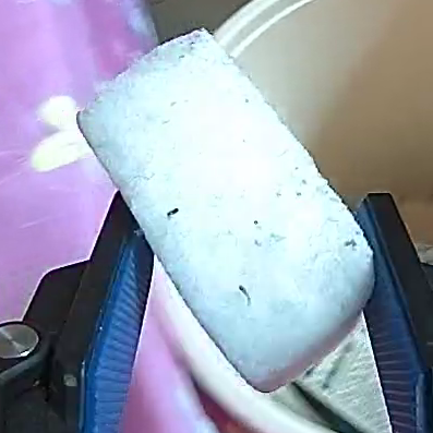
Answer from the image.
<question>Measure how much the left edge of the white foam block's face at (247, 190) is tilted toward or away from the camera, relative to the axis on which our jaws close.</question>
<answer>Away by 1°.</answer>
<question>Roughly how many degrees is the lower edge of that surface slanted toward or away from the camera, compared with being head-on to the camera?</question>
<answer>Toward by 19°.</answer>
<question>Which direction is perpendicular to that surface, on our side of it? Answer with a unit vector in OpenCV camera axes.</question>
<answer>(-0.05, -0.30, -0.95)</answer>
